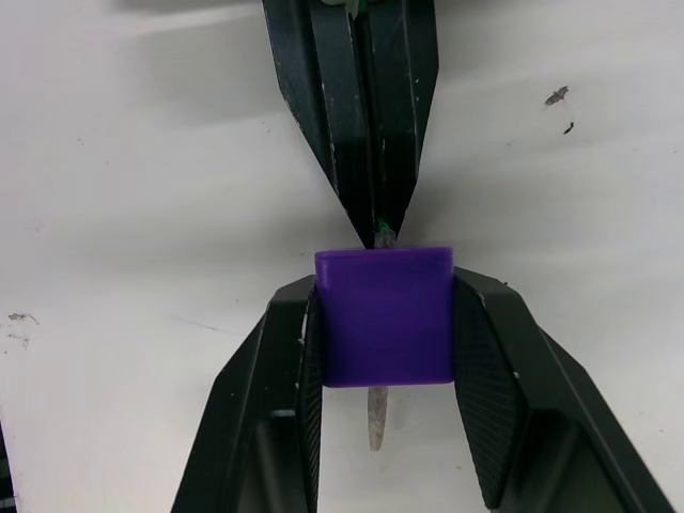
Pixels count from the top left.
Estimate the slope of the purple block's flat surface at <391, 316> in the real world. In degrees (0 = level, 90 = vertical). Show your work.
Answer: Normal (right, down, forward): (0.00, 0.05, -1.00)
Up: (0.01, -0.01, -1.00)
Result: 4 degrees
